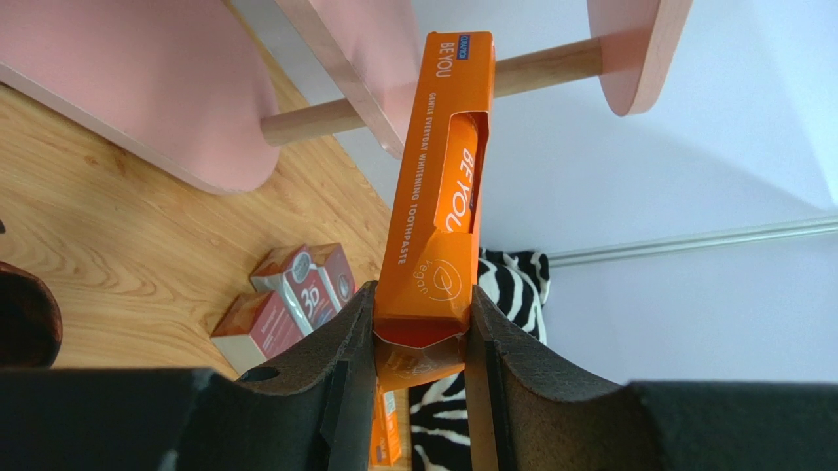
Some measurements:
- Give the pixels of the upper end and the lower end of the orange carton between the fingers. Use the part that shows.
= (462, 28) and (408, 394)
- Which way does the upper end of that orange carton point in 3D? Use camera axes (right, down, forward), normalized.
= [0.14, -0.85, 0.51]
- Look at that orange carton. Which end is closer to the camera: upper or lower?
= Lower.
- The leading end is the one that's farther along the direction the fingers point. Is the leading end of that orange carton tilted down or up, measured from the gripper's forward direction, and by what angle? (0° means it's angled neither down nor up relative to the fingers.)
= 9 deg up.
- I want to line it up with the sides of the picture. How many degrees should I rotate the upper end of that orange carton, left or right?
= Turn it 8 deg left.
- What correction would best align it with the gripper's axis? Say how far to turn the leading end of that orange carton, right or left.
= Turn it 7 deg left.
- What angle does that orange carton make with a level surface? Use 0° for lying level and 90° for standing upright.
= 7 deg.
